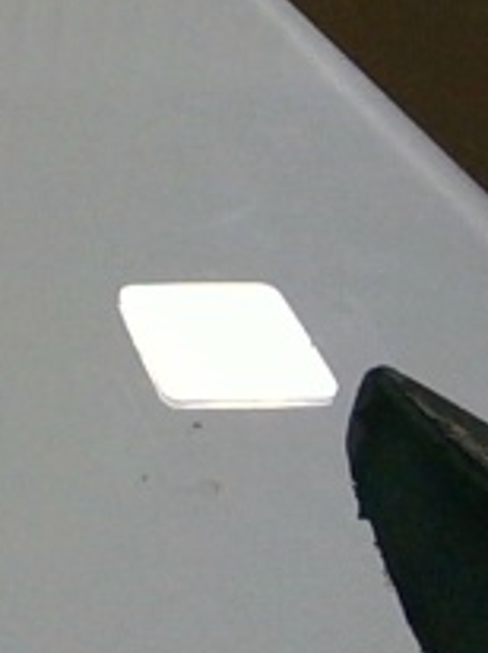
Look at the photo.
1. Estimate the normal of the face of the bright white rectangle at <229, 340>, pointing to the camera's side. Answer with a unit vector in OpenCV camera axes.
(0.22, -0.78, -0.58)
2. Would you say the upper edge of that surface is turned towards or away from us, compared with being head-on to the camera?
away
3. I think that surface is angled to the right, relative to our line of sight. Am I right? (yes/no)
yes
